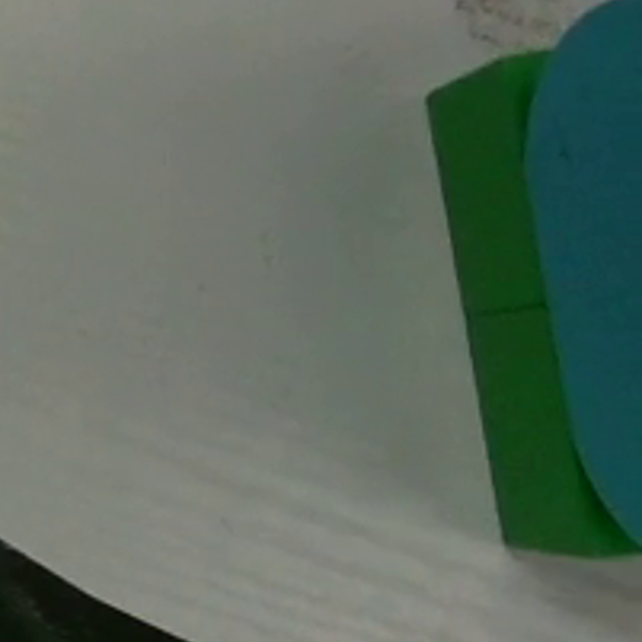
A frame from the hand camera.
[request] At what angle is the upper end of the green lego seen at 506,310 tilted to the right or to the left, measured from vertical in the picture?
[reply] To the left by 10°
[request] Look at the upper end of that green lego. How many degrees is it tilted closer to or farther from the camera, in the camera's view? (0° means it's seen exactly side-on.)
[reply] 0°
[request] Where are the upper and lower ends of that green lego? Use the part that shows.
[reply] 463,68 and 549,559
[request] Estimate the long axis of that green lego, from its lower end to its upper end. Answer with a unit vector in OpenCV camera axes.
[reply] x=-0.15, y=-0.99, z=0.01
